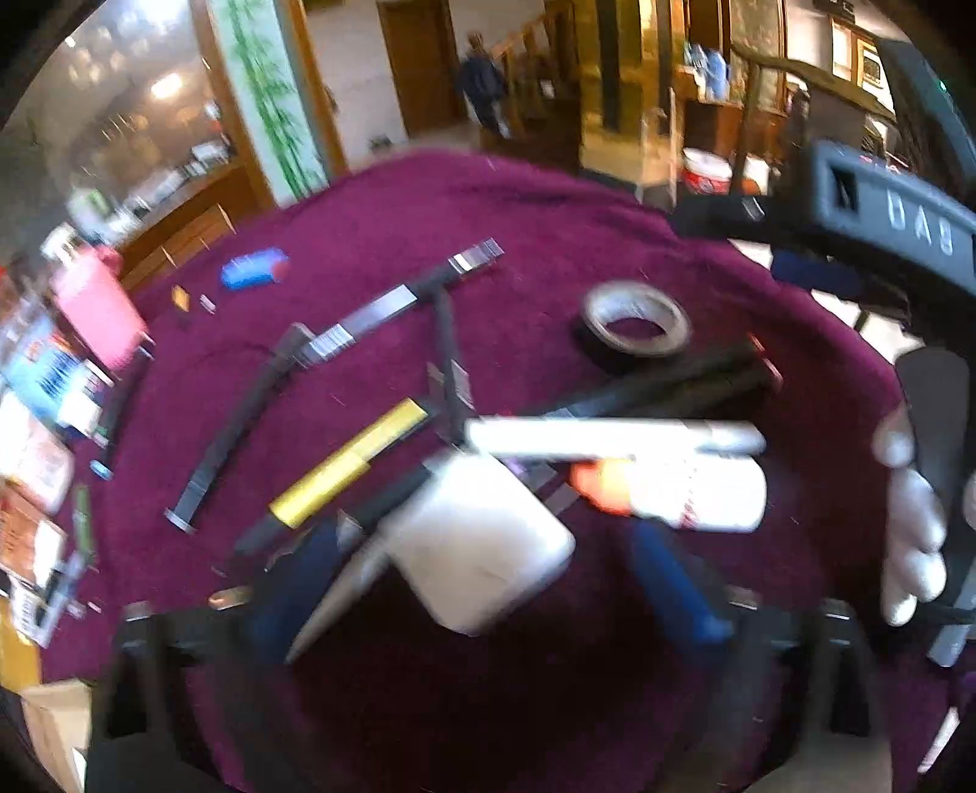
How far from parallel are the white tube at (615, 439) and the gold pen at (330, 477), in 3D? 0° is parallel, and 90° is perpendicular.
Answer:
45°.
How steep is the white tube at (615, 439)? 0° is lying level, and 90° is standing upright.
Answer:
6°.
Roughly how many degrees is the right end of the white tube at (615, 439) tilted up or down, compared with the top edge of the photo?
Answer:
Up by 1°.
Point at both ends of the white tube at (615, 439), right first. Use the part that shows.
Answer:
(764, 436) and (465, 439)
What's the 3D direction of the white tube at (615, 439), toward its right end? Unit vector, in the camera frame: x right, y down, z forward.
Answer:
x=1.00, y=0.00, z=-0.03
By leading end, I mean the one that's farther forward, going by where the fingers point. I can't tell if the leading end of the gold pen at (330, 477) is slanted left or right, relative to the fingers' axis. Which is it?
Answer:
Right.
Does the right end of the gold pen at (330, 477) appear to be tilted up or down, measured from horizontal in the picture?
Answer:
Up.
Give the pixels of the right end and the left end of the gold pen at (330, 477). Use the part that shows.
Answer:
(427, 400) and (236, 556)
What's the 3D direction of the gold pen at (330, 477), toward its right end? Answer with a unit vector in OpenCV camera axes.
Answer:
x=0.72, y=-0.58, z=0.37
